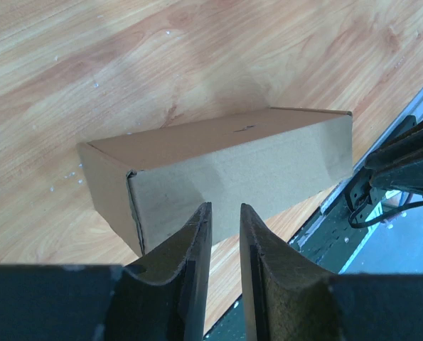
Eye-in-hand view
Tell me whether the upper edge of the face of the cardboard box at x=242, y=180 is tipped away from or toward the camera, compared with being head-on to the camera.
Toward the camera.
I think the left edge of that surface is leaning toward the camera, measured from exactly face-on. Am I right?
Yes.
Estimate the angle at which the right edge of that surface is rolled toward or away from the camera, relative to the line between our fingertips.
36 degrees away from the camera.
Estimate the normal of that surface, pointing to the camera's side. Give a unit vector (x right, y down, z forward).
[0.55, 0.11, -0.82]
